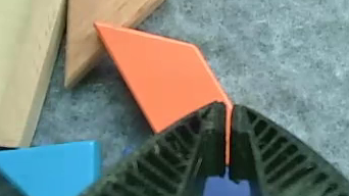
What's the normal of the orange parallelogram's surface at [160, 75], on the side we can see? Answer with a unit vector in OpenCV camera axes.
(-0.04, -0.18, -0.98)
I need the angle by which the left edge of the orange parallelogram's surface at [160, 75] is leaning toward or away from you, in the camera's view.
away from me by 4 deg
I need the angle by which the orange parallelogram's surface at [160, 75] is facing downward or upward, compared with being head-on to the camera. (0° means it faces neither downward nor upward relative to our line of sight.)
upward by 13 deg
